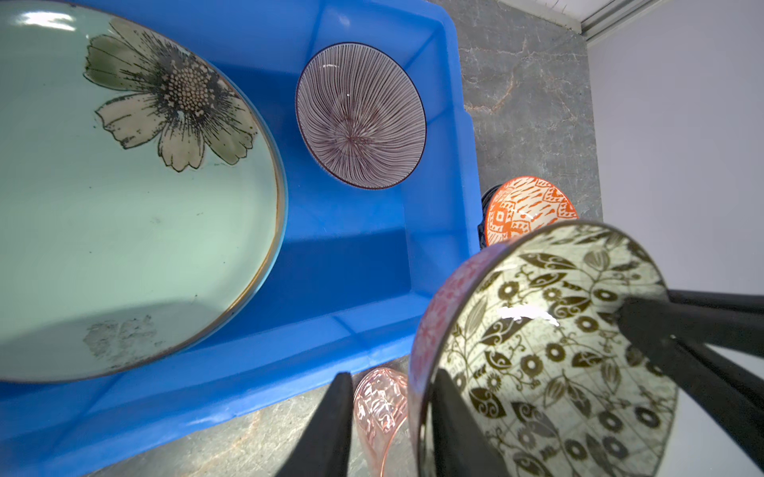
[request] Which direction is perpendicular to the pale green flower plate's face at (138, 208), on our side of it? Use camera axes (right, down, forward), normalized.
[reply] x=0.40, y=-0.04, z=-0.91
